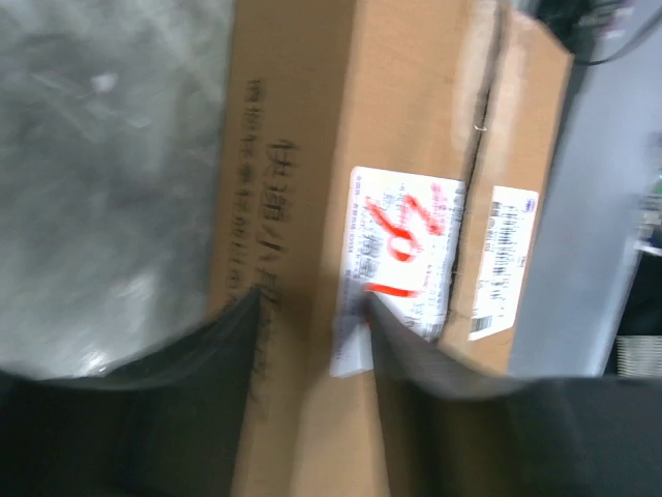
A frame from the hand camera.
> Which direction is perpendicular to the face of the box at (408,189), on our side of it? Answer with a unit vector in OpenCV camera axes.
(0.61, 0.18, -0.78)
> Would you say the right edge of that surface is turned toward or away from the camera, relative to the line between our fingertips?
Away from the camera.
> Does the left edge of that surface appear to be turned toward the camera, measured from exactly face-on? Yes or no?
Yes.
